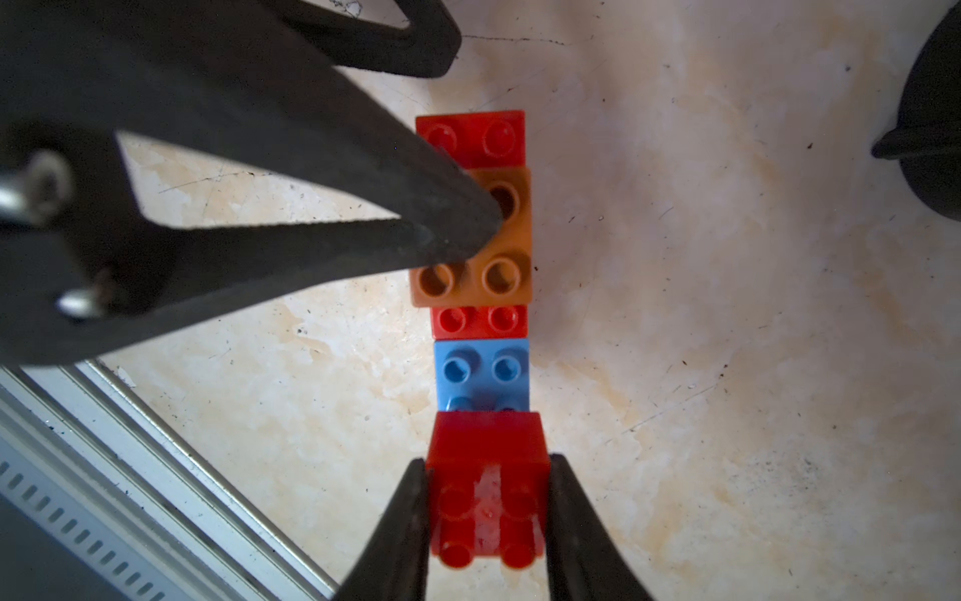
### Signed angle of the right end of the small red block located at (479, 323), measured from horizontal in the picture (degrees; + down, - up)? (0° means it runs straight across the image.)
-2

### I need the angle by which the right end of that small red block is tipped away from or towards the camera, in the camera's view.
4° towards.

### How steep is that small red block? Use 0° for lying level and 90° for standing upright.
0°.

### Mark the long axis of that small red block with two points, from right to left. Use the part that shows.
(527, 321) and (430, 324)

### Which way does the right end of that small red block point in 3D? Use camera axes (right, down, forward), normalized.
(1.00, -0.04, -0.07)

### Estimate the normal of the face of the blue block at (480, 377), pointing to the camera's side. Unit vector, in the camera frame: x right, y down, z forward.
(-0.06, 0.19, -0.98)

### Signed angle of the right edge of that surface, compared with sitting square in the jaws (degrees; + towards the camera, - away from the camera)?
3

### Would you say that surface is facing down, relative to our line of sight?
Yes.

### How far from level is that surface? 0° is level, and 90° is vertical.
4°.

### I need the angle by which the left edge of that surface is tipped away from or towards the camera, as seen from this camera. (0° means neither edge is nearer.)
4° away.

